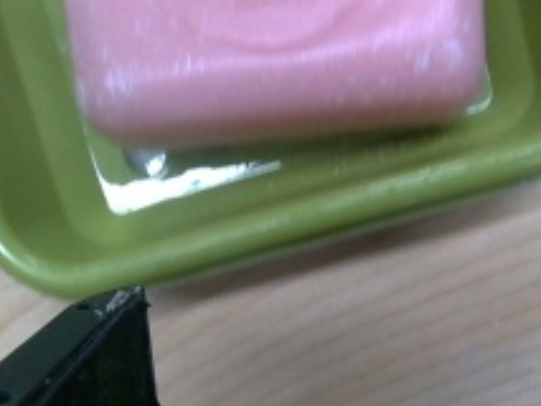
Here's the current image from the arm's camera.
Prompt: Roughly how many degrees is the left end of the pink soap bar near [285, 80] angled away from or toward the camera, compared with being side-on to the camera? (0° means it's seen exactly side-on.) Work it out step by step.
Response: Ends: left [77, 89]; right [484, 73]
Axis, right to left (right, down, forward): x=-0.99, y=0.05, z=0.11
Result: 5° away from the camera.

